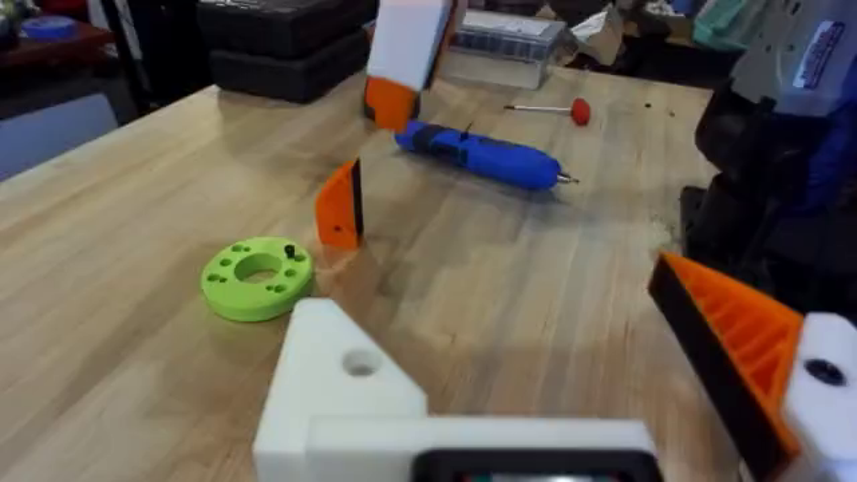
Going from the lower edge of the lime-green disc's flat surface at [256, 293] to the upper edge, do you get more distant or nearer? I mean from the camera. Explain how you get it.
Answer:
Normal (right, down, forward): x=0.03, y=-0.78, z=-0.62
Result: More distant
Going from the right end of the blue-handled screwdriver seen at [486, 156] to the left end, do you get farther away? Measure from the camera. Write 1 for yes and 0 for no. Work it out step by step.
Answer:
Ends: left [397, 129]; right [576, 184]
Axis, right to left (right, down, forward): x=-0.84, y=-0.35, z=0.41
Result: 1
